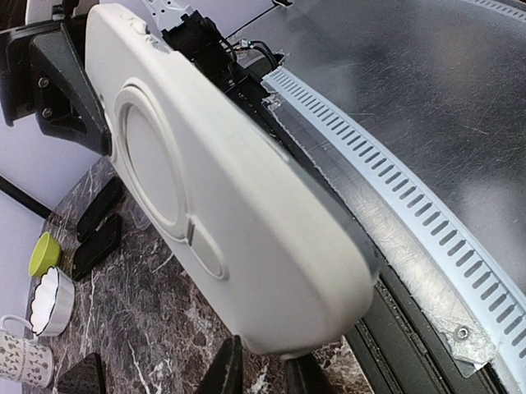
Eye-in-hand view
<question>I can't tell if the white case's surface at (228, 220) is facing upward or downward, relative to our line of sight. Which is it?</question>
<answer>Down.</answer>
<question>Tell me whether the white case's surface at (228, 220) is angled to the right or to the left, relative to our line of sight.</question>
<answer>Left.</answer>
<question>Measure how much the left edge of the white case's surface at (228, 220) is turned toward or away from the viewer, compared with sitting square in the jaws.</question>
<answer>Away by 47°.</answer>
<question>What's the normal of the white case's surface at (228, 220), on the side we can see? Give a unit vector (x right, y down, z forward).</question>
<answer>x=-0.72, y=0.37, z=-0.58</answer>
